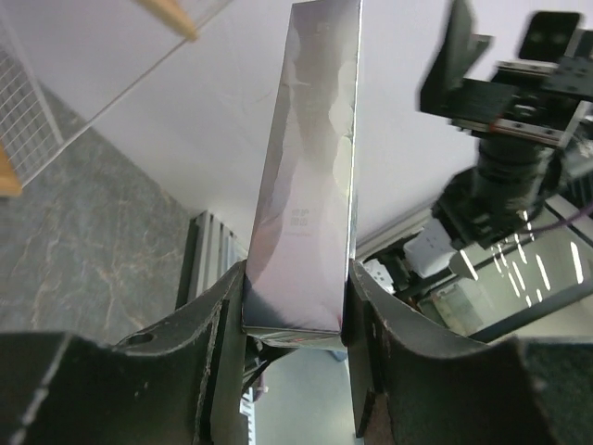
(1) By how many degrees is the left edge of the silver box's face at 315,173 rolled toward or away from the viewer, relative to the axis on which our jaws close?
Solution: 8° away from the viewer
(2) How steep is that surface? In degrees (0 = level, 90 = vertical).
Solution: 71°
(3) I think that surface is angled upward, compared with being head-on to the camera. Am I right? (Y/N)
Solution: Y
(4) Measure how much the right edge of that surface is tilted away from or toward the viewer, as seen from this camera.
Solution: 7° toward the viewer
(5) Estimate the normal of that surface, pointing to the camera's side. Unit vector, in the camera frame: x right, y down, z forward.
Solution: x=-0.15, y=-0.43, z=-0.89
